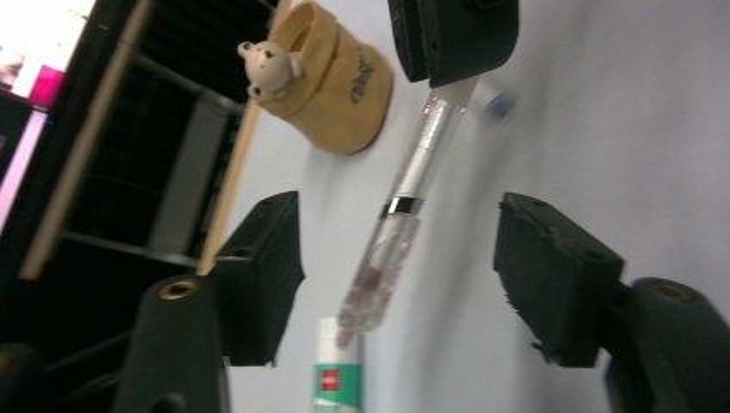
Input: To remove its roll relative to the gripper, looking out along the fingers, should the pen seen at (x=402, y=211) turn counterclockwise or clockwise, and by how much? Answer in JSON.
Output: {"turn": "CCW", "degrees": 18}
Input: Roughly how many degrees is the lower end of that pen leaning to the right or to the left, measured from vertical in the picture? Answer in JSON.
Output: {"direction": "left", "degrees": 21}
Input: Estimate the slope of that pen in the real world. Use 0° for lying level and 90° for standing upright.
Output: 13 degrees
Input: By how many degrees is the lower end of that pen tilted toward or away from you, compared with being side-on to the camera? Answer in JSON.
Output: {"direction": "away", "degrees": 17}
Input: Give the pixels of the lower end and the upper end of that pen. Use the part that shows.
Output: (x=349, y=349) and (x=456, y=70)
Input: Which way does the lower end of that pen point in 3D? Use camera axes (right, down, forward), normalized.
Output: x=-0.32, y=0.91, z=0.27
